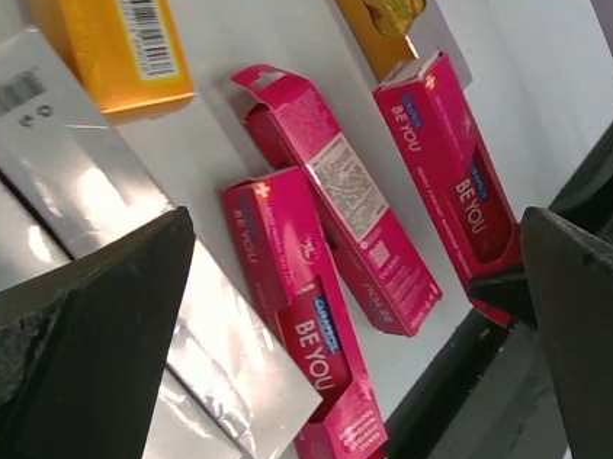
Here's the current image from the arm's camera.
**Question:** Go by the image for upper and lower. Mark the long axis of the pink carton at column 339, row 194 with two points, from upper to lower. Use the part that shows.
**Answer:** column 259, row 61 and column 421, row 330

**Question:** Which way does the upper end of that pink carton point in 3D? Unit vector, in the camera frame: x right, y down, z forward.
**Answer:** x=-0.51, y=-0.80, z=-0.31

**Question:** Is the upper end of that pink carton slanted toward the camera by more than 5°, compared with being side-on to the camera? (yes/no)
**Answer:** Yes.

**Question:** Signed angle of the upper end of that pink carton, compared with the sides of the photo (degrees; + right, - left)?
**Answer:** -31

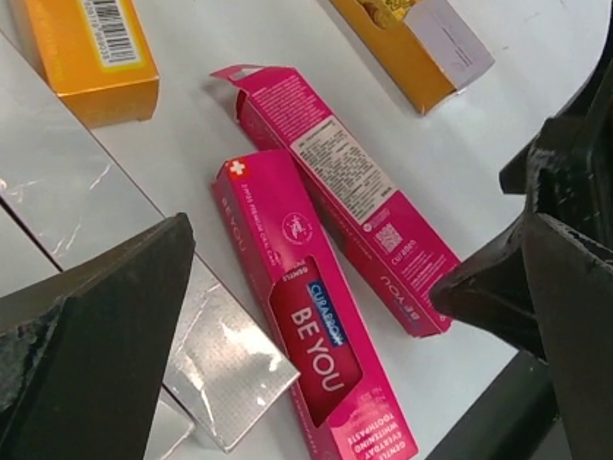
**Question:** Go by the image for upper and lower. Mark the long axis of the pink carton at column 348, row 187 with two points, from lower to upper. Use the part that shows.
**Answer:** column 452, row 325 and column 246, row 50

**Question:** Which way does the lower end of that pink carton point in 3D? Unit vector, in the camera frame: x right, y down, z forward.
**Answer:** x=0.60, y=0.80, z=-0.01

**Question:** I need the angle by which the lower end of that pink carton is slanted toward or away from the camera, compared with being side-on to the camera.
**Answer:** 1° toward.

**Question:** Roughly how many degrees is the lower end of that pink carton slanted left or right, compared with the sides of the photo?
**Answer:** 37° right.

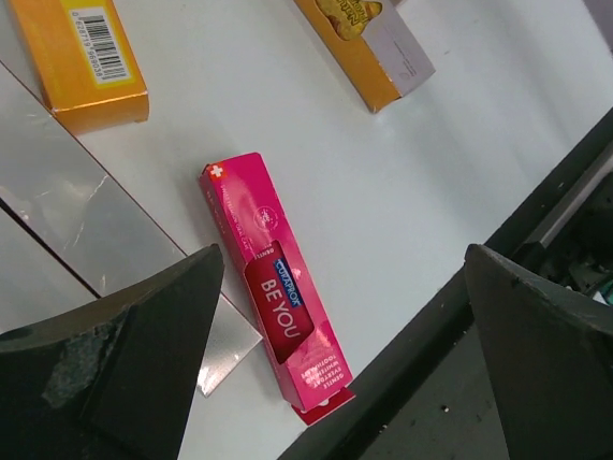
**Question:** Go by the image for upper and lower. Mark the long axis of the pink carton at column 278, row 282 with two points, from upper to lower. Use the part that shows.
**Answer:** column 230, row 157 and column 329, row 414

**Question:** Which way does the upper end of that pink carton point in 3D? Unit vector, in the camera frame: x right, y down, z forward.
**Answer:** x=-0.35, y=-0.93, z=-0.07

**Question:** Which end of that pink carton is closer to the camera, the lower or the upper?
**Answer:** Upper.

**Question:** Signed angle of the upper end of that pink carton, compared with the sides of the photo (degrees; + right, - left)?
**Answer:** -21

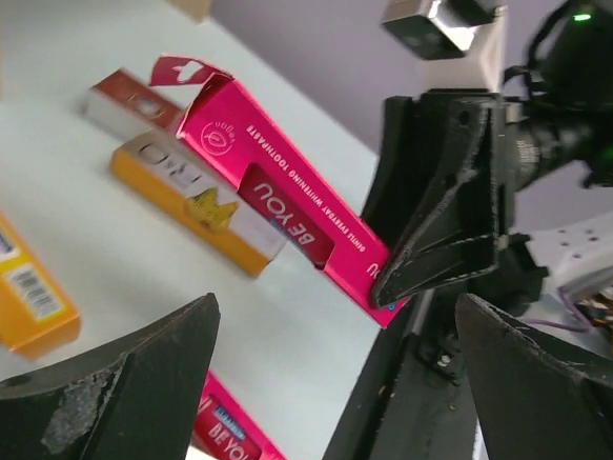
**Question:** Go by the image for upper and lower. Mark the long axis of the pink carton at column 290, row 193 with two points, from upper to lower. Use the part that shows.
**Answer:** column 162, row 56 and column 401, row 312

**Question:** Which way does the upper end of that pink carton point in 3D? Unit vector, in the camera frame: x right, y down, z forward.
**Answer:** x=-0.62, y=-0.65, z=-0.44

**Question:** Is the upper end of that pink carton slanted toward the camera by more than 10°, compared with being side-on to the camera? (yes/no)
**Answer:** Yes.

